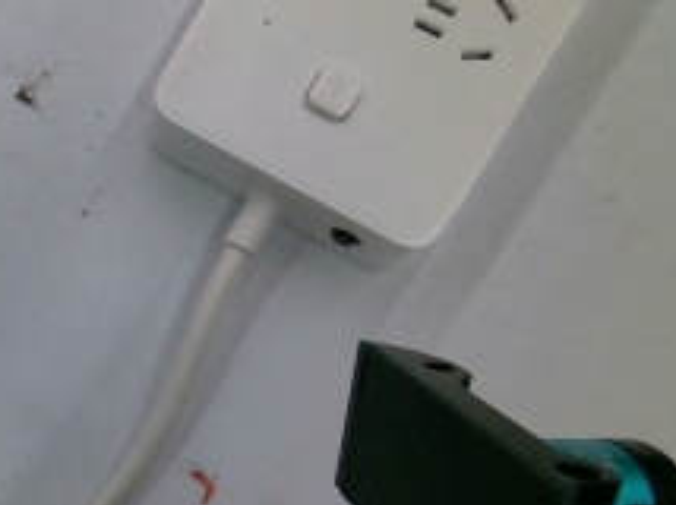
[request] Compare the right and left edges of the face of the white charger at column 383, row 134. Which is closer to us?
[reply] Left
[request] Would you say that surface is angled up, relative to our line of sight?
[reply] Yes
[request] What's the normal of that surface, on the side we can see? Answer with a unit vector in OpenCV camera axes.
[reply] [0.28, -0.19, -0.94]
